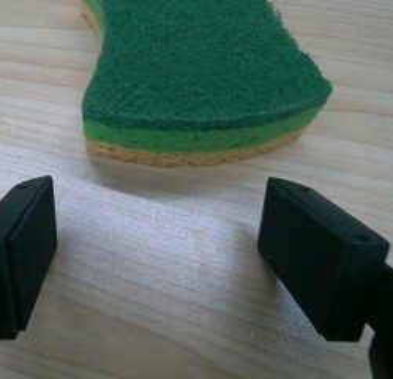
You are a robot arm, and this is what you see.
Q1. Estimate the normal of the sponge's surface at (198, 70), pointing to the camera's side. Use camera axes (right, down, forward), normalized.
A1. (0.17, -0.44, -0.88)

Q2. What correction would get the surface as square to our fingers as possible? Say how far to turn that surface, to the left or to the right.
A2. 0°

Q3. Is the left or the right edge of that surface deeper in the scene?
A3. The right edge

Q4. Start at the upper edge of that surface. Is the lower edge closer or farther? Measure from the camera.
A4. Closer

